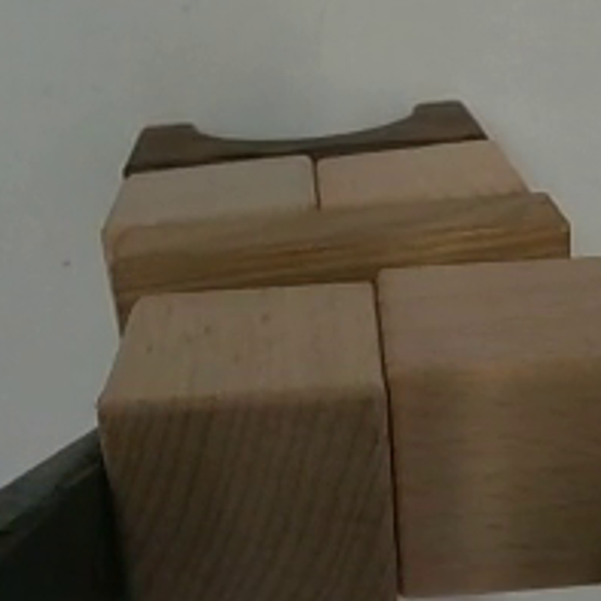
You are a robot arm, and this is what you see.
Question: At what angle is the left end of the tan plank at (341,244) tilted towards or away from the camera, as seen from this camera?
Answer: 0 degrees

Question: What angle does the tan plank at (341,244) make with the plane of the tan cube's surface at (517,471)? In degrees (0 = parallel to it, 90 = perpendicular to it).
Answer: 2 degrees

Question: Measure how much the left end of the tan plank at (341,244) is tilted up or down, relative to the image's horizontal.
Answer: down by 6 degrees

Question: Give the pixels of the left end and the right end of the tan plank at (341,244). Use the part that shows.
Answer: (110,270) and (567,219)

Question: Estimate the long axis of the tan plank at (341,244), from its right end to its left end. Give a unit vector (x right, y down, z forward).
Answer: x=-0.99, y=0.11, z=0.04

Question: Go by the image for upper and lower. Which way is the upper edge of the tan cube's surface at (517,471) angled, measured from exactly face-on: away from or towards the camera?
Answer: towards

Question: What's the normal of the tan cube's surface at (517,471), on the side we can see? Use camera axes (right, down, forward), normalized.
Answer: x=-0.03, y=0.38, z=-0.92

